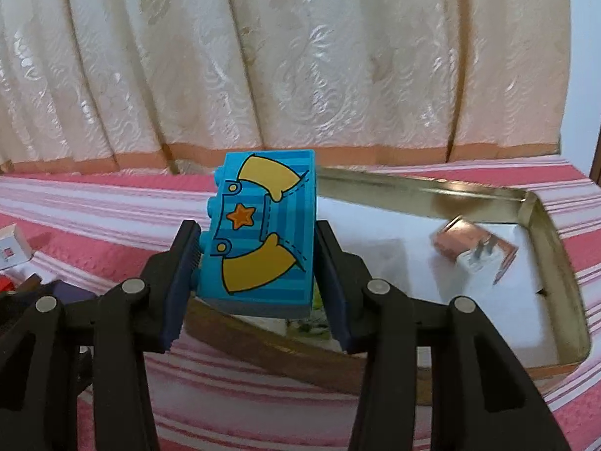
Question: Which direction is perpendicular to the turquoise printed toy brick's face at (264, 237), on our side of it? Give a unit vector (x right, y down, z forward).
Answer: x=0.00, y=-0.44, z=-0.90

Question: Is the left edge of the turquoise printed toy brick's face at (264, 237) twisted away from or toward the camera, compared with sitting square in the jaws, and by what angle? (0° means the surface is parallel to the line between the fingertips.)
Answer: away by 8°

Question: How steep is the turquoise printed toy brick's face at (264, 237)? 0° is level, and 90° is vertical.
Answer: 25°

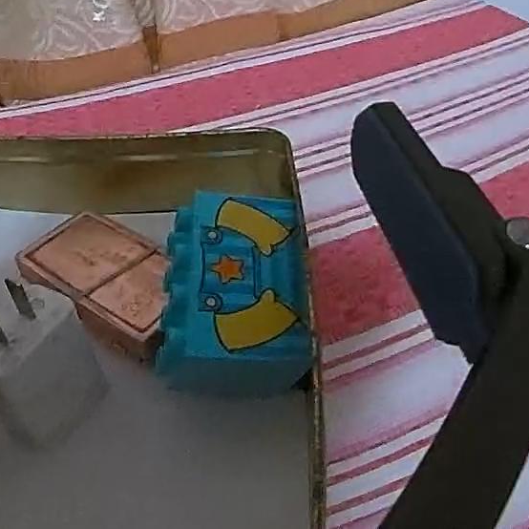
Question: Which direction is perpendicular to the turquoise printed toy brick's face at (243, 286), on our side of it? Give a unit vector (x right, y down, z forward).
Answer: x=0.22, y=-0.52, z=-0.82

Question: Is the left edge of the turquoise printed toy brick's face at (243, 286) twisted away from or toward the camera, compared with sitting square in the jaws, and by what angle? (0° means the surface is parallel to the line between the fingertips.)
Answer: toward by 4°

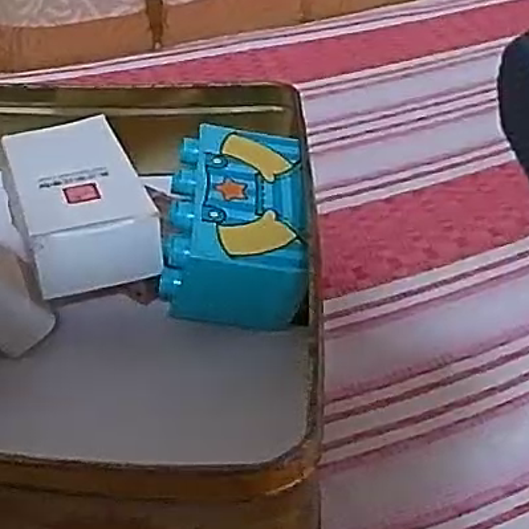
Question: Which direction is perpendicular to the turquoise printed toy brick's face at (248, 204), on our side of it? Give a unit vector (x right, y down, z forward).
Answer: x=0.25, y=-0.63, z=-0.74

